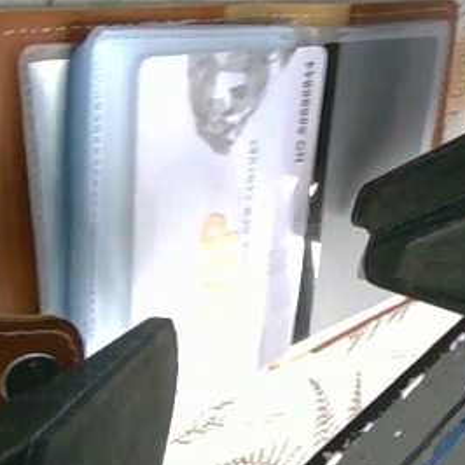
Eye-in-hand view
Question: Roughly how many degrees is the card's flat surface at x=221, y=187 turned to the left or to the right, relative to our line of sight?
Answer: 44 degrees to the right.

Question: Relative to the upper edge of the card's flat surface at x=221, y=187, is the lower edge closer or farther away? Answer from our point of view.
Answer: Farther away.

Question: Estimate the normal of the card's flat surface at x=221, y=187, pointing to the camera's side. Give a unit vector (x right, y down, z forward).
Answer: x=0.67, y=0.36, z=-0.65

